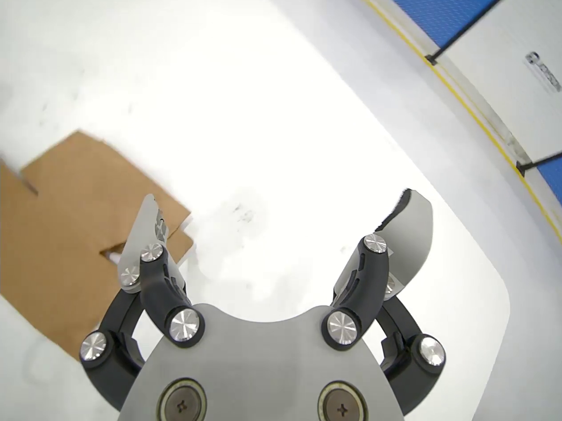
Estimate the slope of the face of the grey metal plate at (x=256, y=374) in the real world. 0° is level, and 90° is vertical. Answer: 31 degrees
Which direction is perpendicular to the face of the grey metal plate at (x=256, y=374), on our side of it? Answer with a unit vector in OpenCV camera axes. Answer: [0.06, -0.66, -0.75]
